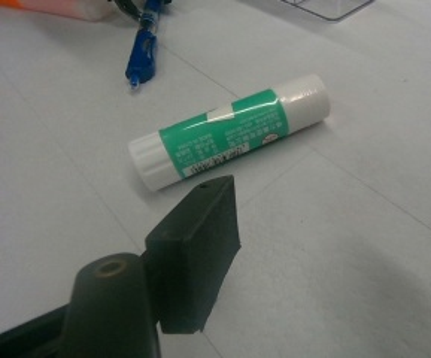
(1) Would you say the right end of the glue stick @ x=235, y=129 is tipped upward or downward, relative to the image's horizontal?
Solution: up
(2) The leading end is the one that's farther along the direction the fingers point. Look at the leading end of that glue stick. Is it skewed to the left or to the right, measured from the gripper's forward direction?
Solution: right
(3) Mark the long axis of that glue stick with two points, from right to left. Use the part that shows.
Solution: x=327, y=92 and x=135, y=170
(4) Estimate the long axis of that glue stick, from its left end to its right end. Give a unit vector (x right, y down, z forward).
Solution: [0.91, -0.42, 0.03]
